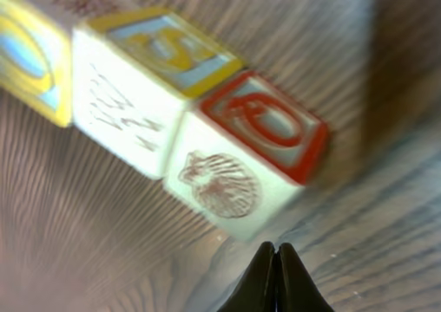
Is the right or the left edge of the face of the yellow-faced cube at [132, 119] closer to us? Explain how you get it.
Normal (right, down, forward): (-0.44, 0.54, -0.72)
Result: Right
